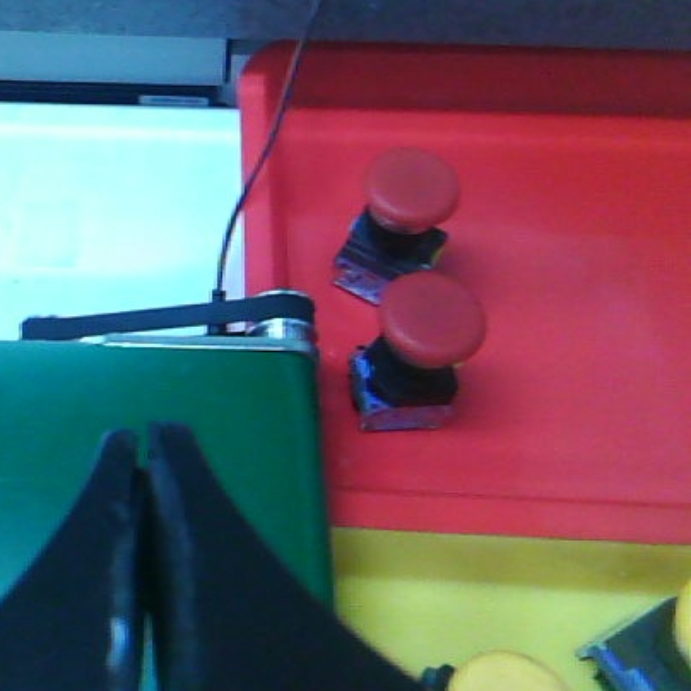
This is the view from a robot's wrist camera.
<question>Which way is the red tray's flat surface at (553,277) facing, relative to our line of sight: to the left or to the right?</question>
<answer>right</answer>
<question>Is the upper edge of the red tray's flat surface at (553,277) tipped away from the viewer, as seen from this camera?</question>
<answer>yes</answer>
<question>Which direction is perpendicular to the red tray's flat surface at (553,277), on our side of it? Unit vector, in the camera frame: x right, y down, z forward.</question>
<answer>[0.18, -0.47, -0.86]</answer>
